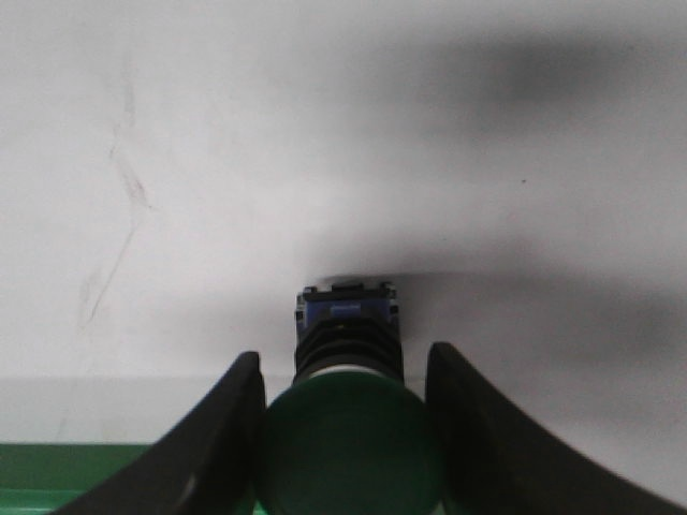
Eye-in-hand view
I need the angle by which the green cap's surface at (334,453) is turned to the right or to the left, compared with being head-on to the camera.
to the right by 2 degrees
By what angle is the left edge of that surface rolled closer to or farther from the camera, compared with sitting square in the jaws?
closer to the camera by 3 degrees
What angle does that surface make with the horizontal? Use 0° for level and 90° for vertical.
13 degrees
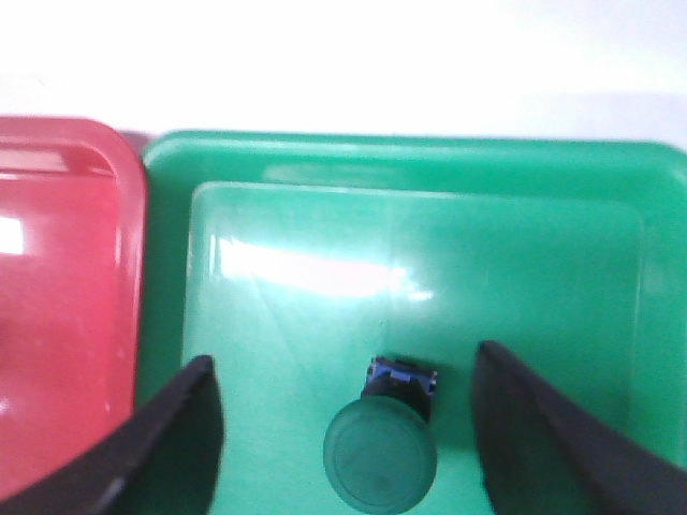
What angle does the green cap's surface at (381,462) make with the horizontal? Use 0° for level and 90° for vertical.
3 degrees
